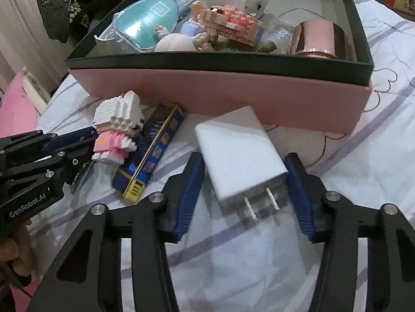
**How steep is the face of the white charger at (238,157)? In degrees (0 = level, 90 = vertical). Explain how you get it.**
Normal (right, down, forward): (-0.23, -0.44, -0.87)
Up: (-0.30, -0.39, -0.87)
Result: 5°

